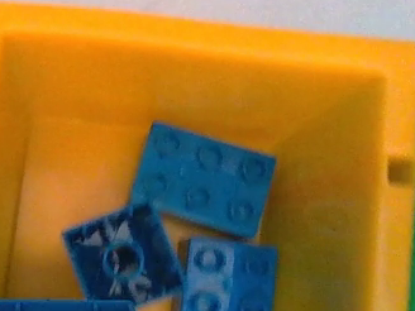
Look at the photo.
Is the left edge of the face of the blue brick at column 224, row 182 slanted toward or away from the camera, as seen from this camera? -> Toward the camera
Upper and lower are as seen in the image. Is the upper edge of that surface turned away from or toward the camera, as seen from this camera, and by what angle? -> 8° away from the camera
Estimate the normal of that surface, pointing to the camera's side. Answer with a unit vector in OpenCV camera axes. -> x=0.22, y=-0.18, z=-0.96
